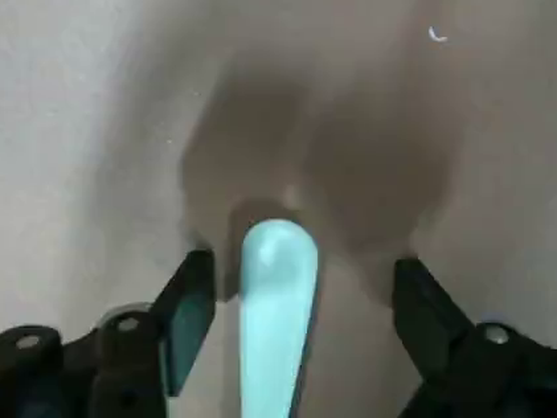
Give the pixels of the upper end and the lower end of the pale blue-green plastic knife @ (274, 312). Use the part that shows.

(281, 220) and (267, 417)

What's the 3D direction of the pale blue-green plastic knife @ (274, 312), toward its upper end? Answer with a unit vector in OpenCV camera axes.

[0.06, -0.88, -0.48]

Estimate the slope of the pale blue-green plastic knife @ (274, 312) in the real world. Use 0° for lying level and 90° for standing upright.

1 degree

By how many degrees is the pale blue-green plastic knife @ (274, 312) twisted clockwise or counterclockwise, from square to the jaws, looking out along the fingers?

6 degrees clockwise

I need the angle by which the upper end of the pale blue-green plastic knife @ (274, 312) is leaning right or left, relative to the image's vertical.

4 degrees right

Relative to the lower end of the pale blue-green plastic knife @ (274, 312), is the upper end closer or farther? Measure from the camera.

Closer

